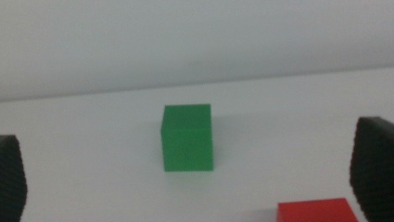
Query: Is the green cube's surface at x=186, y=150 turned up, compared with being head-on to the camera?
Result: no
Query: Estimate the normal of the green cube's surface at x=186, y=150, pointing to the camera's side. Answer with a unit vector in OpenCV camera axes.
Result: [0.02, 0.54, -0.84]
